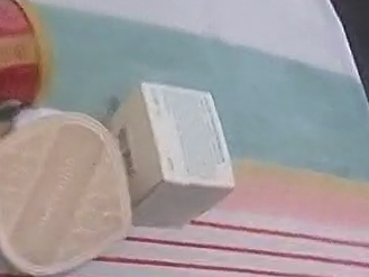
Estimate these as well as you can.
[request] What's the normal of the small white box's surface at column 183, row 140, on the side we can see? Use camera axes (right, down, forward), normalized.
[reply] [0.51, -0.47, -0.73]
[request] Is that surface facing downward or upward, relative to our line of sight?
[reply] up
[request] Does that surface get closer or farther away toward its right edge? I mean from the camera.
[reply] farther away
